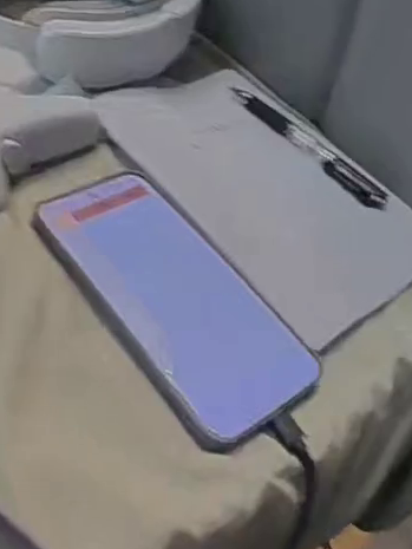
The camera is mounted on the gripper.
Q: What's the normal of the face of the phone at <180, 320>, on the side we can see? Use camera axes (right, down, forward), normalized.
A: x=0.33, y=-0.66, z=-0.68
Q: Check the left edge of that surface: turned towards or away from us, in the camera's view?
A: towards us
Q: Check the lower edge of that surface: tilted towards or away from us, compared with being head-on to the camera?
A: towards us
